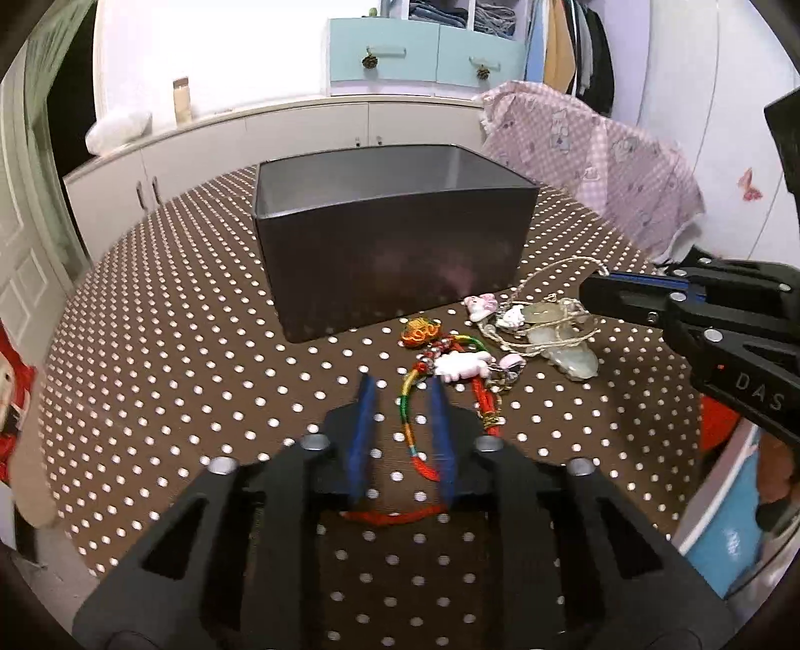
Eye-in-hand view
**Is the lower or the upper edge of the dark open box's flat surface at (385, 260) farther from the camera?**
Lower

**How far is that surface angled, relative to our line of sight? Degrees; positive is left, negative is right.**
-24

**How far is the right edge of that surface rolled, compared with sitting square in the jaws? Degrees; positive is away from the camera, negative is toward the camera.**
22

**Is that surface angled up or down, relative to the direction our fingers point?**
Down

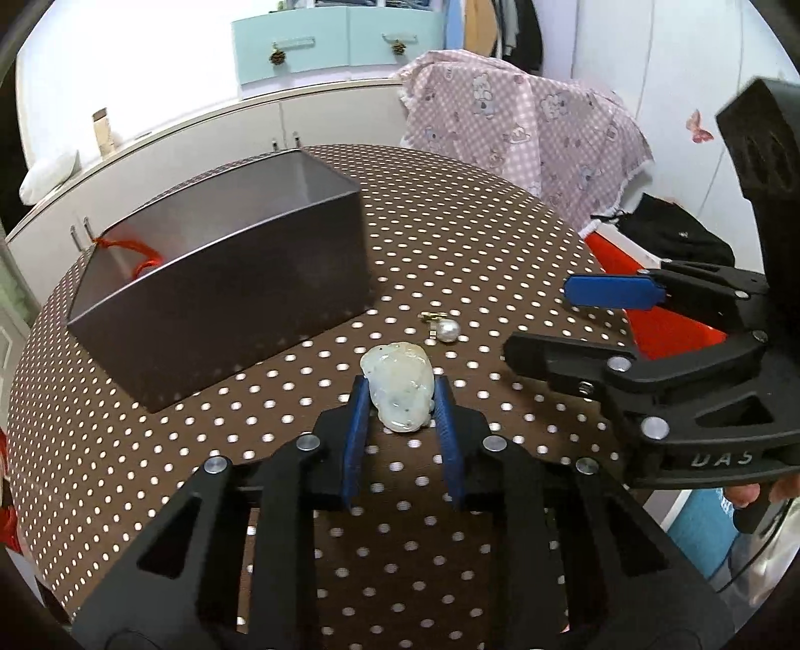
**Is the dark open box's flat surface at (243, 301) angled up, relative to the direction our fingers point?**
No

